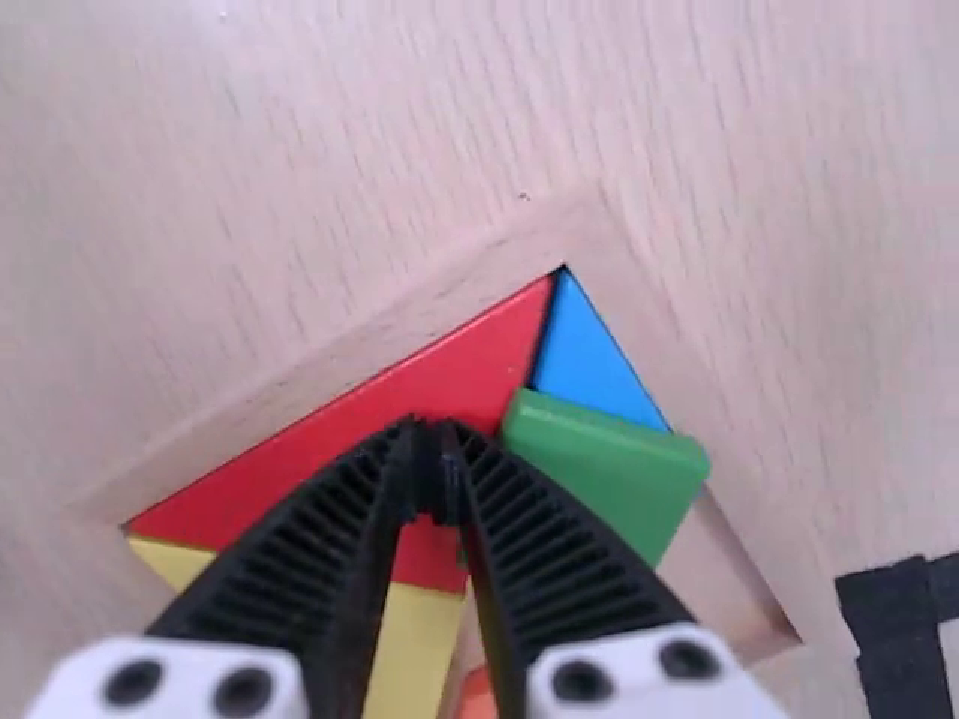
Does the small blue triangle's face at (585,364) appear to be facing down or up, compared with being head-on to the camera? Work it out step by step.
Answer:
Normal (right, down, forward): (0.05, 0.35, -0.94)
Result: down
